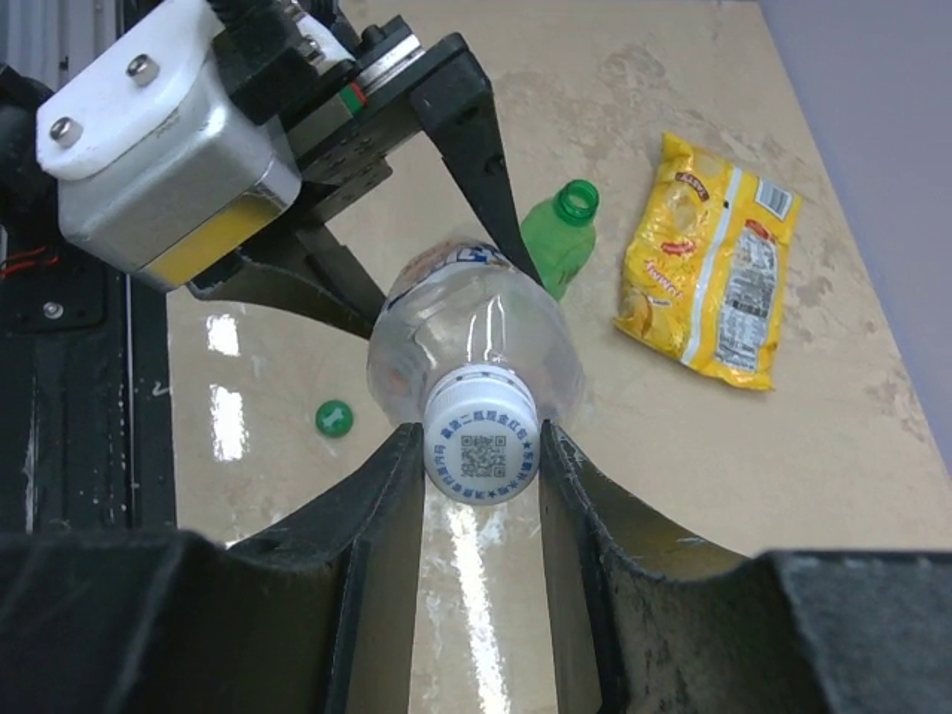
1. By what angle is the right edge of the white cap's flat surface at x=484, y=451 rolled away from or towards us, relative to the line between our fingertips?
away by 1°
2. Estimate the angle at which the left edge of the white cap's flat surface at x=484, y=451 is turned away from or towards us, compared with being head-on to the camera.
towards by 1°
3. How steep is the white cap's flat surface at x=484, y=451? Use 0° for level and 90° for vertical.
38°
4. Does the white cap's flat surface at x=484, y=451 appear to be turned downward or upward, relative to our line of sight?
down
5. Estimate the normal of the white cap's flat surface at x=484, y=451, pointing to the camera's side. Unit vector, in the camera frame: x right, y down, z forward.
(0.00, 0.31, -0.95)
